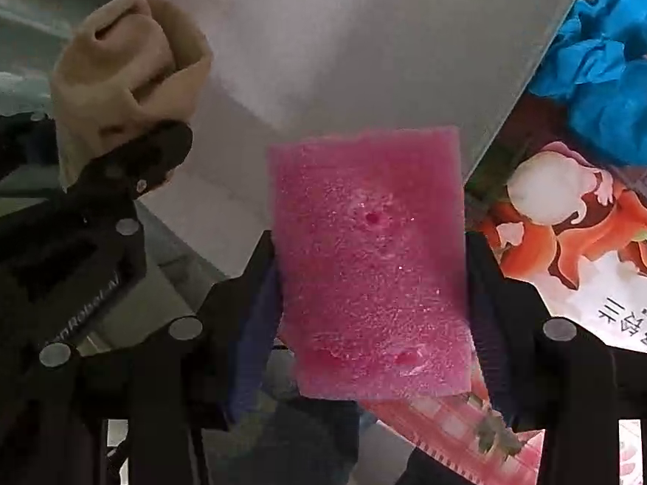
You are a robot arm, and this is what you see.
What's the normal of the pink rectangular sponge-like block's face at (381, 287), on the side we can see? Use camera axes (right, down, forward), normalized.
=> x=-0.19, y=0.20, z=-0.96
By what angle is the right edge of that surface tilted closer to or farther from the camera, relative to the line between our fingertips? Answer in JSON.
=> {"direction": "closer", "degrees": 5}
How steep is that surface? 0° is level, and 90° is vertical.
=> 5°.
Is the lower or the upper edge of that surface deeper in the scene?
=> The lower edge.
